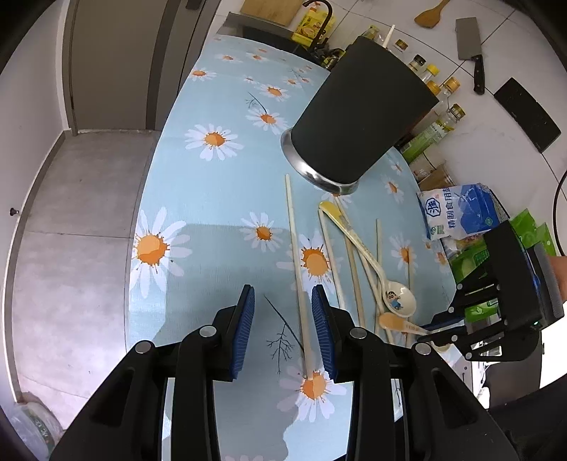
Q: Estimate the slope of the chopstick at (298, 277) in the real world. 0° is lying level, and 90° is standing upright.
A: 0 degrees
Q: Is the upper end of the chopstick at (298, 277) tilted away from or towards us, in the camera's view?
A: away from us
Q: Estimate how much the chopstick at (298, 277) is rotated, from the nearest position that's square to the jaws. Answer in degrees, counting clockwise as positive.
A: -7
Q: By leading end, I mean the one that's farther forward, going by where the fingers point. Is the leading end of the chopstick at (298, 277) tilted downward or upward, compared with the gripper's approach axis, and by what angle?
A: upward by 48 degrees
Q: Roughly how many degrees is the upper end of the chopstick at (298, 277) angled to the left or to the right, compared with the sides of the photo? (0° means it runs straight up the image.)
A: to the left by 7 degrees
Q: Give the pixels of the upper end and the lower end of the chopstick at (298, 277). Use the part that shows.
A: (285, 174) and (310, 380)
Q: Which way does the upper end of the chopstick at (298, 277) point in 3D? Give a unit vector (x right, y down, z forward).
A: [-0.09, -0.88, 0.47]
